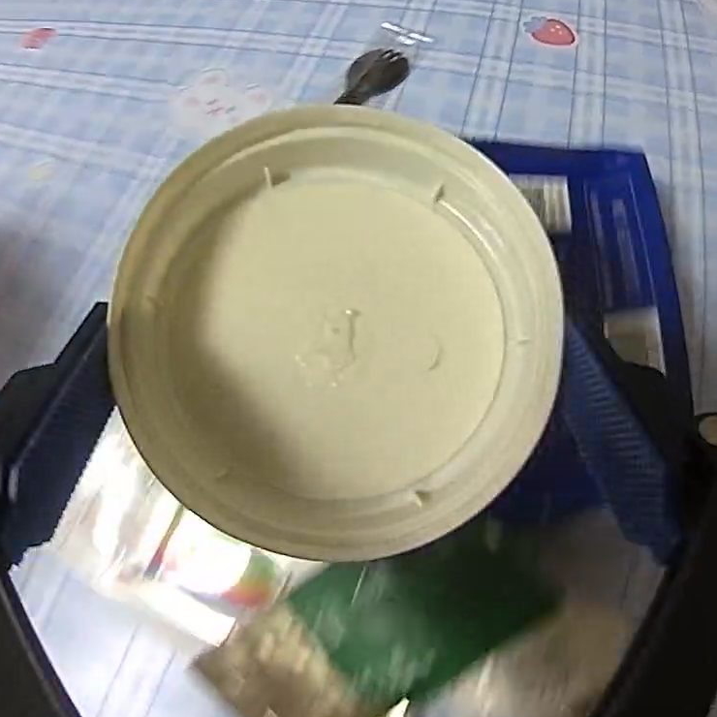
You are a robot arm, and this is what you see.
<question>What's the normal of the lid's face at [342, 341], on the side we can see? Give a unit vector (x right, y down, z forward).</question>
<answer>[-0.08, -0.09, -0.99]</answer>
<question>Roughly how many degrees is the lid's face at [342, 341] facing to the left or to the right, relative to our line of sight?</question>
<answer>6° left</answer>
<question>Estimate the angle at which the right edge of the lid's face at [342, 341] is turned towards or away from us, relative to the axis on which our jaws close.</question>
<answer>6° towards</answer>
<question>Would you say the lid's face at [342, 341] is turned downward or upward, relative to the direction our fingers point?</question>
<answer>up</answer>
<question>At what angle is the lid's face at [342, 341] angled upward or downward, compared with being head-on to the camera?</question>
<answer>7° up</answer>
